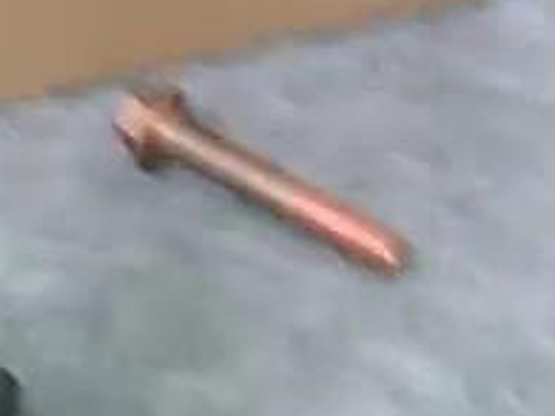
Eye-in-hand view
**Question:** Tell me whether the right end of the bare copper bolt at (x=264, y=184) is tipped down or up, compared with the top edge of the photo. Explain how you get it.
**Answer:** Ends: right (x=406, y=262); left (x=122, y=105)
Result: down

